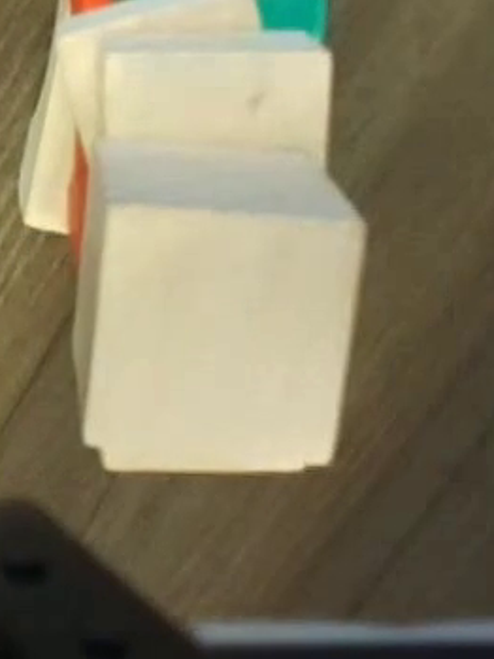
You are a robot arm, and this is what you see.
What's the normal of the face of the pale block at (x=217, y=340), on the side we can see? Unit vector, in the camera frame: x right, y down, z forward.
[0.21, 0.41, -0.89]

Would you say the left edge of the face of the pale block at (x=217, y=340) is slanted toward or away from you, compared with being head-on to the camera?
toward me

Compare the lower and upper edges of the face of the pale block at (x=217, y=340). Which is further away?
the lower edge

